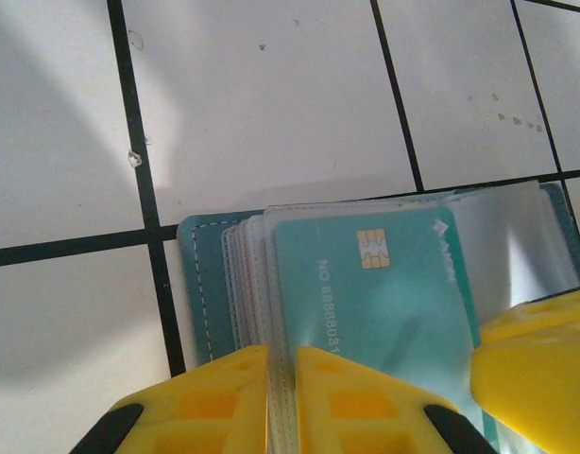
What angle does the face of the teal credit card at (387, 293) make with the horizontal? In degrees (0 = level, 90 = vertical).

13°

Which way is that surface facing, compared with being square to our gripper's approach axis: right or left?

right

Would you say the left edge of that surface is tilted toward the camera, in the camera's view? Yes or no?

yes

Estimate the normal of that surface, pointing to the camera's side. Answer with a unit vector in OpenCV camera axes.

[0.24, -0.18, -0.95]

